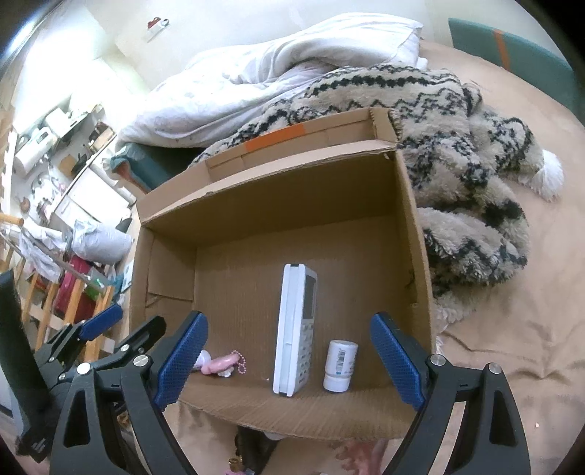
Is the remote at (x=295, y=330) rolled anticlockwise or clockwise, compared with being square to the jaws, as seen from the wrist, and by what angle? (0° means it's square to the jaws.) Clockwise by 7 deg.
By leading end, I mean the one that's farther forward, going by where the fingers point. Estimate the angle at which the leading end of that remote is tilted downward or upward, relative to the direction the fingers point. Up by 60 deg.
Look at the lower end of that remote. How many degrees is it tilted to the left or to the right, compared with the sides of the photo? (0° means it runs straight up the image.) Left by 7 deg.
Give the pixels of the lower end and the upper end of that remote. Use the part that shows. (x=287, y=396) and (x=303, y=263)
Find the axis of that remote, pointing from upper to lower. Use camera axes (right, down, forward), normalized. [-0.11, 0.94, -0.33]
